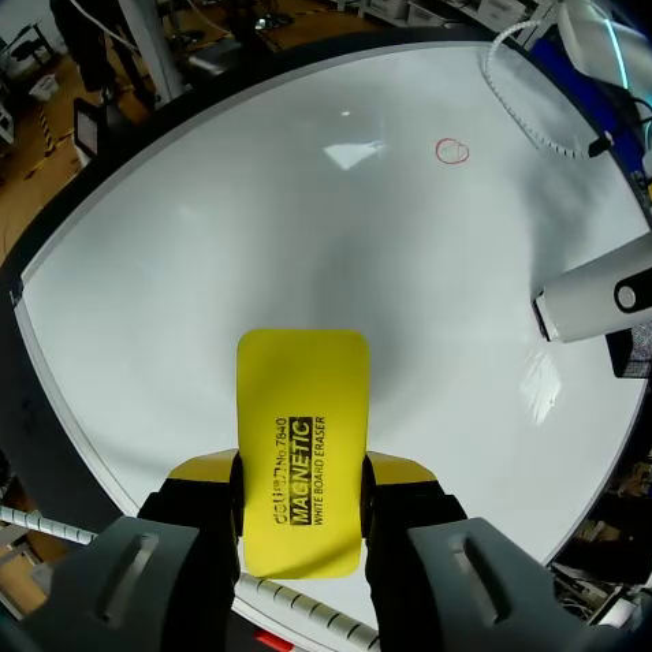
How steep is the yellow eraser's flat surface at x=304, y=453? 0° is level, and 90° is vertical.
5 degrees
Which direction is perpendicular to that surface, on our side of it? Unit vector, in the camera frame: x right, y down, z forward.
(0.09, -0.18, -0.98)
